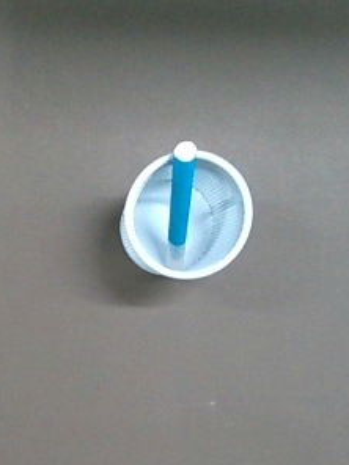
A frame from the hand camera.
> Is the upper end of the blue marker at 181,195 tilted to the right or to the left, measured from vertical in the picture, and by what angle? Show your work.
Ends: upper 185,142; lower 176,245
Result: right by 5 degrees
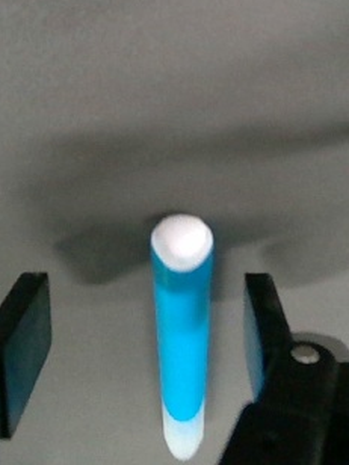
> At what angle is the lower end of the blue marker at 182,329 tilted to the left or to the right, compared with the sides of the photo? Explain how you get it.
Ends: lower 185,459; upper 180,215
Result: right by 1 degree
